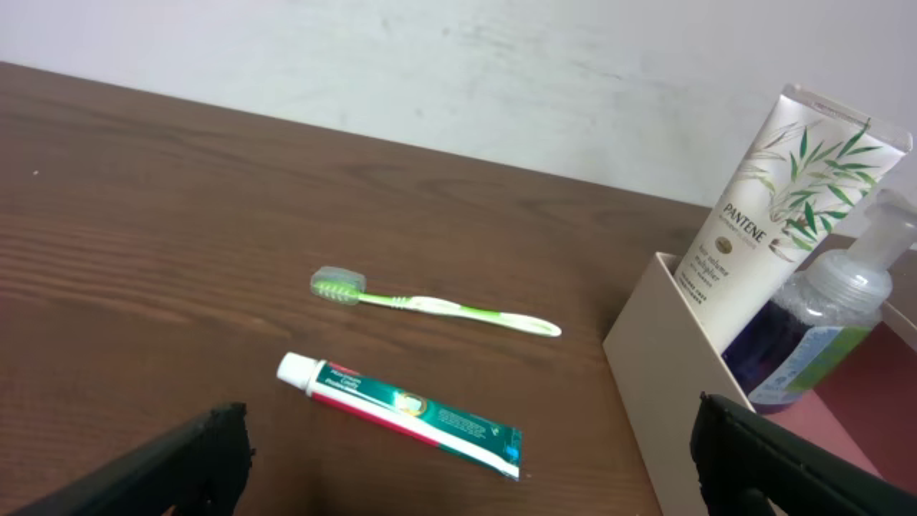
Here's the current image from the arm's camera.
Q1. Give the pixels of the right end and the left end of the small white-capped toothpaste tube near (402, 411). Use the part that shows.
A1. (524, 458) and (280, 364)

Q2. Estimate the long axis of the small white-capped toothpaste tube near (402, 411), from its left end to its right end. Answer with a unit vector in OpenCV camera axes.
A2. x=0.93, y=0.36, z=-0.02

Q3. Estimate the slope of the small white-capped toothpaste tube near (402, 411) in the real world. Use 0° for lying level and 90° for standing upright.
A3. 3 degrees

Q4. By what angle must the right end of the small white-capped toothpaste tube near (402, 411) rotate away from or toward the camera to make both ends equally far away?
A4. turn it 1 degree away from the camera

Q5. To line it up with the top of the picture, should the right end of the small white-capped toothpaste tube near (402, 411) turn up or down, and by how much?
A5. turn it 21 degrees up

